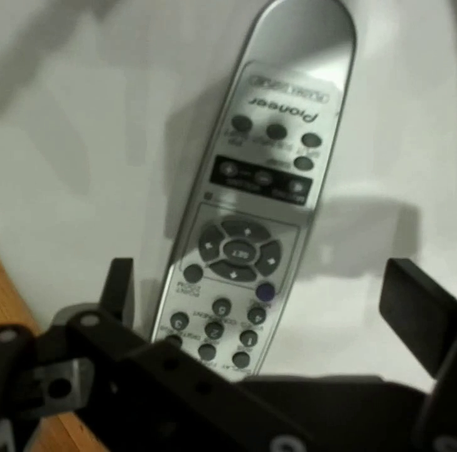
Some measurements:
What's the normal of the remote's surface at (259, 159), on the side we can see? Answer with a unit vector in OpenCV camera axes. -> x=0.02, y=0.19, z=-0.98
